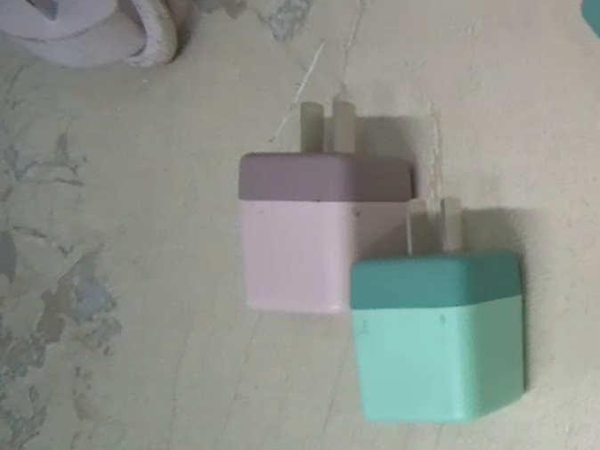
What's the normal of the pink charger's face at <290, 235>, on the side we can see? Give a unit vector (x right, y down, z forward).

(-0.79, 0.05, -0.61)

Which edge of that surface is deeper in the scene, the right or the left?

The left edge

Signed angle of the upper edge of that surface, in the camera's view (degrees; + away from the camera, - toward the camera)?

-5

